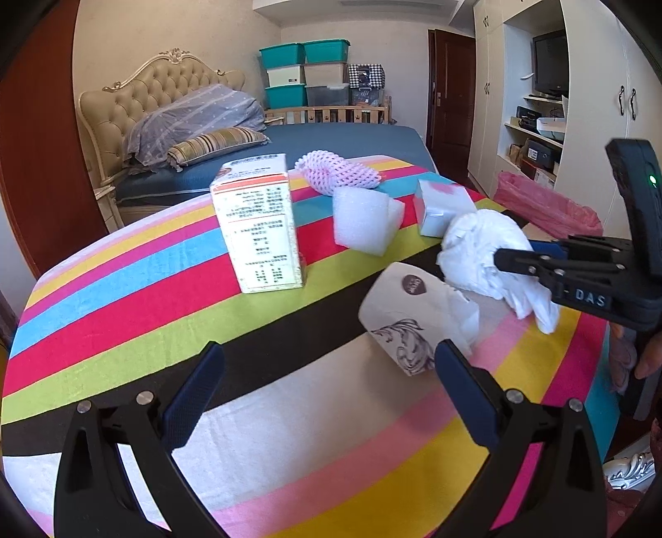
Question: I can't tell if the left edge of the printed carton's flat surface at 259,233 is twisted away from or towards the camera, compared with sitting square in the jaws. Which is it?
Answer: towards

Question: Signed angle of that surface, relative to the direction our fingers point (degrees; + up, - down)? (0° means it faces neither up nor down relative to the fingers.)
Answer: -27

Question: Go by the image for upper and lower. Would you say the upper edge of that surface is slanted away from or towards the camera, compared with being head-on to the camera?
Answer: towards

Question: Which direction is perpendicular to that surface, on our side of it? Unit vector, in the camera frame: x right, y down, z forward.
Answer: [0.14, 0.65, -0.74]

